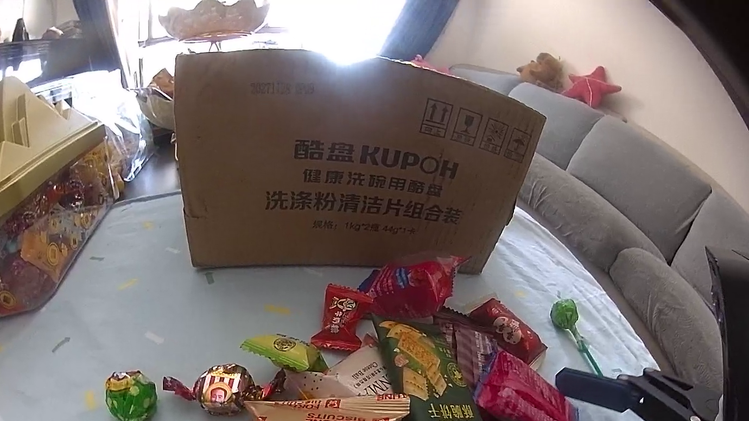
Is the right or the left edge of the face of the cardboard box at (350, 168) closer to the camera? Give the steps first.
Normal (right, down, forward): x=0.24, y=0.47, z=-0.85
Result: the left edge

